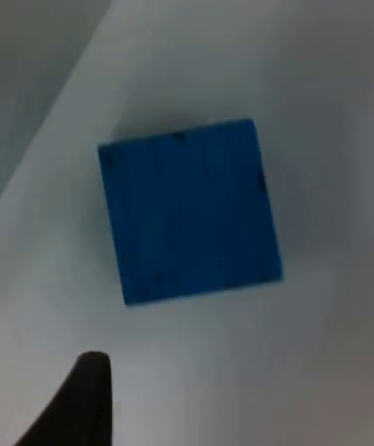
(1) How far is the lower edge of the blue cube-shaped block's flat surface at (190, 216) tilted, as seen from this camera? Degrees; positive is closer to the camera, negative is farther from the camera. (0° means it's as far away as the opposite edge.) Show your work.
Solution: Normal (right, down, forward): x=0.08, y=-0.09, z=-0.99
Result: 6
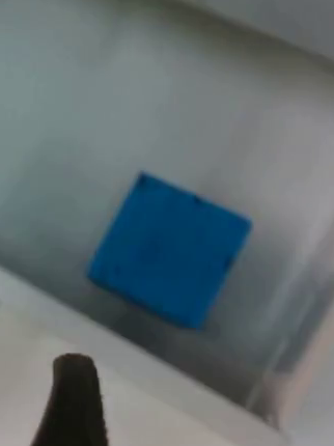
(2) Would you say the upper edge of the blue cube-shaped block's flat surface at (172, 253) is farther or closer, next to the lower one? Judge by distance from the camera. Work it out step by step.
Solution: Normal (right, down, forward): x=0.05, y=-0.27, z=-0.96
Result: Farther.
